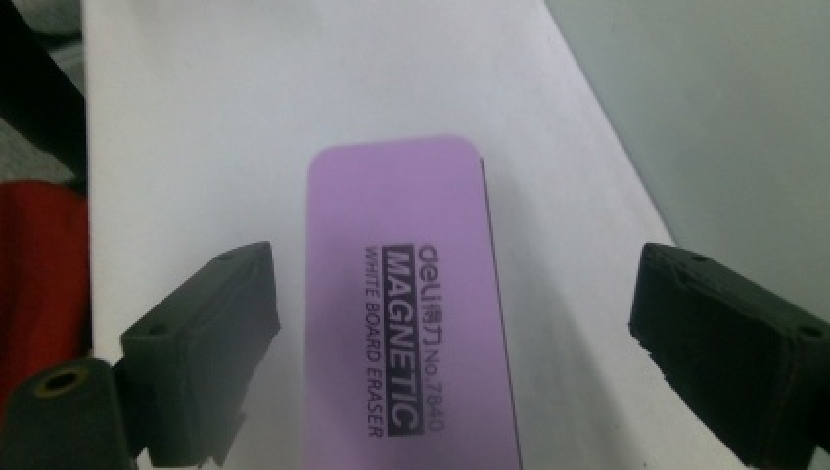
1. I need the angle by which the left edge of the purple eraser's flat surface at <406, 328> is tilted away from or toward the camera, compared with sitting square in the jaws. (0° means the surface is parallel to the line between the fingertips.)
4 deg away
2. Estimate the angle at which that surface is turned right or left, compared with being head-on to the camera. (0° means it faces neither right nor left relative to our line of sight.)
4 deg left
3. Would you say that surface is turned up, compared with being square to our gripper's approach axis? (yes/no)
Yes
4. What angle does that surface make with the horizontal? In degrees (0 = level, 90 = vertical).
1 deg
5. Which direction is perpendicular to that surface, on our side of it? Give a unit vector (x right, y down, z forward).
[-0.06, -0.34, -0.94]
